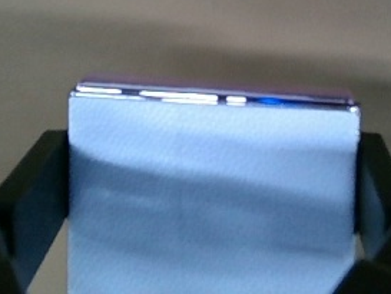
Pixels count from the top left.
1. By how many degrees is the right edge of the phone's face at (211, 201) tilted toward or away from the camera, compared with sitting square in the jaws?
3 deg toward
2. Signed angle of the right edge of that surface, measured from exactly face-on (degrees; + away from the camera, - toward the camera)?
-7
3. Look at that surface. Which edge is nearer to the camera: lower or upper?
Upper
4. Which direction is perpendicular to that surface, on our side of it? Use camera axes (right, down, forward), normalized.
[-0.14, 0.38, -0.92]
